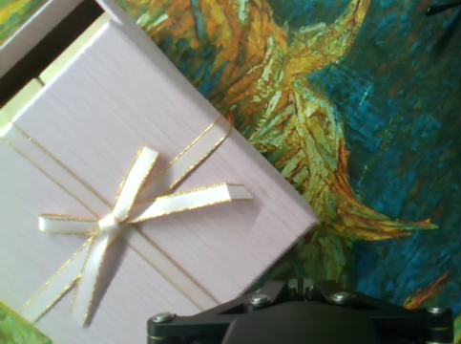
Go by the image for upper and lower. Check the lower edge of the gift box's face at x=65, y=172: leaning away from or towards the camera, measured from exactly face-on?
away from the camera

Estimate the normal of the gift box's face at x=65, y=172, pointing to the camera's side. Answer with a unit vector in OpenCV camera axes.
[-0.07, 0.16, -0.98]

